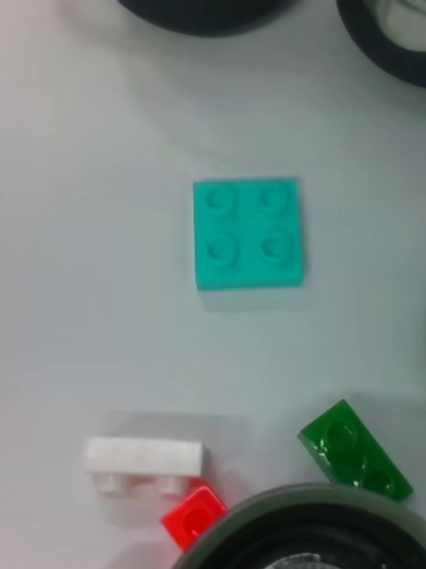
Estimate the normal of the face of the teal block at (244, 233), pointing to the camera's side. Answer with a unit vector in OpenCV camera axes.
[-0.07, -0.30, -0.95]

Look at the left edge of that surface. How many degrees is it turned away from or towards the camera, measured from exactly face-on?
2 degrees away

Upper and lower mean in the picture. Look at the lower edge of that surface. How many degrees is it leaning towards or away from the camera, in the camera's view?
22 degrees towards

